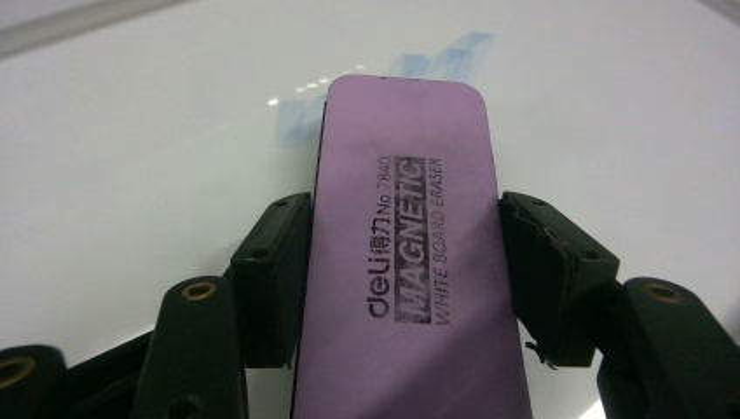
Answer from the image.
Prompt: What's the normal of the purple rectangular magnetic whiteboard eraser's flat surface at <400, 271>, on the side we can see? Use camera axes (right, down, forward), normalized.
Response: (0.07, -0.46, -0.89)

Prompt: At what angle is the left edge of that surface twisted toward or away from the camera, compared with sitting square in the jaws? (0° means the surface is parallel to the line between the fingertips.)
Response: Toward by 4 degrees.

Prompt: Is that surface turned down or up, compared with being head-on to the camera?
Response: Up.

